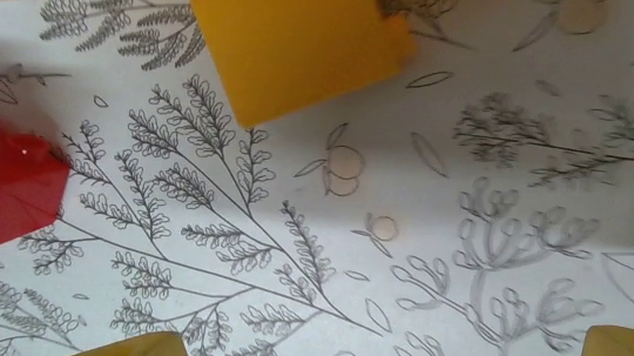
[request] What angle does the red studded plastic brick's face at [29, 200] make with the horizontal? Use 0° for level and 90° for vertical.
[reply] 89°
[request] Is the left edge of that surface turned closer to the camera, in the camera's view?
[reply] yes
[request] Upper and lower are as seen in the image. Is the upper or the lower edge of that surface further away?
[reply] lower
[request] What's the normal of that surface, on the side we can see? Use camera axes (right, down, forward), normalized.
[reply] x=0.89, y=0.44, z=-0.14
